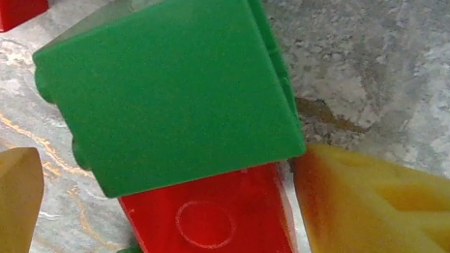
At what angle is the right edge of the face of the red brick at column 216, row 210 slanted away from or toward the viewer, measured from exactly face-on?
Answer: toward by 5°
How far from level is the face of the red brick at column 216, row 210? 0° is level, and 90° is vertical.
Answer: 3°
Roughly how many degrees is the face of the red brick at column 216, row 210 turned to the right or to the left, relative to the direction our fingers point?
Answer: left by 10°
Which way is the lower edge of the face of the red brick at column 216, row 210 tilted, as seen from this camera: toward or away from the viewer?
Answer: away
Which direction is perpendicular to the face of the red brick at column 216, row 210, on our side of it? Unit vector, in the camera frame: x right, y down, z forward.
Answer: [-0.03, 0.55, -0.84]
